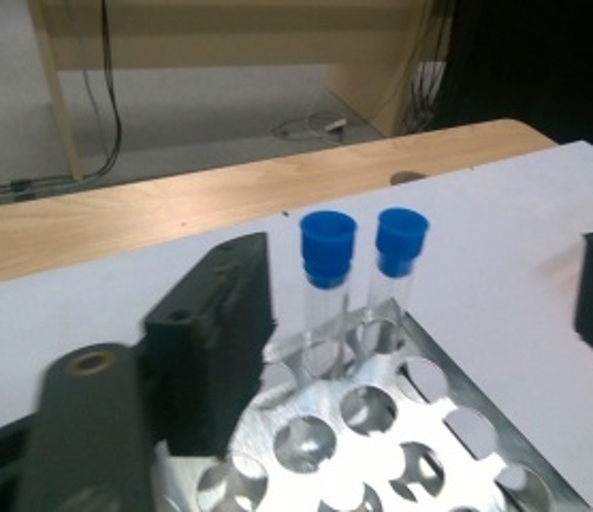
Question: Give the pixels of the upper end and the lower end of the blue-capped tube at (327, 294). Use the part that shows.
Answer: (329, 212) and (325, 378)

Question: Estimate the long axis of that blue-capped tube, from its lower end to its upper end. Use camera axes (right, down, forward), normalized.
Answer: [-0.03, -0.73, -0.68]

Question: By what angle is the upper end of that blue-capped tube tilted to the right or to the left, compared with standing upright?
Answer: To the left by 5°

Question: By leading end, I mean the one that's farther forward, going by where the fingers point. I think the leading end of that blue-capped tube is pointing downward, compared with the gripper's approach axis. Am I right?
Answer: Yes

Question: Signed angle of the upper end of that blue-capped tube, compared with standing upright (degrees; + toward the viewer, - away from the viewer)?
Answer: 2

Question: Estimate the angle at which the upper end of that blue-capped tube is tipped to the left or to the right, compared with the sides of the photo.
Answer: To the right by 2°

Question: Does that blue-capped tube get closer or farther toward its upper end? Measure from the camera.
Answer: Closer

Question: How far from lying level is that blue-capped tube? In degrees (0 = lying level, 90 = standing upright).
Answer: 84°

